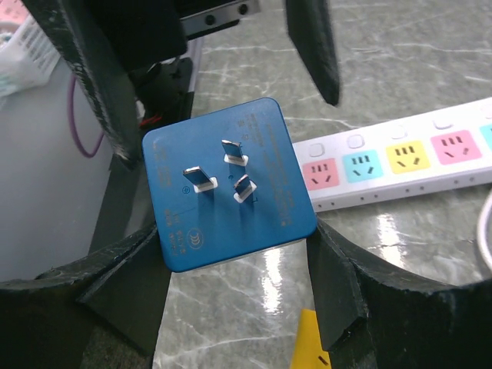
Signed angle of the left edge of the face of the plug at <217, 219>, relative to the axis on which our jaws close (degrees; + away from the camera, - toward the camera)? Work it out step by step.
Normal (right, down, forward): [-0.10, -0.25, -0.96]
Line between the fingertips: [1.00, 0.00, -0.03]
Result: 4
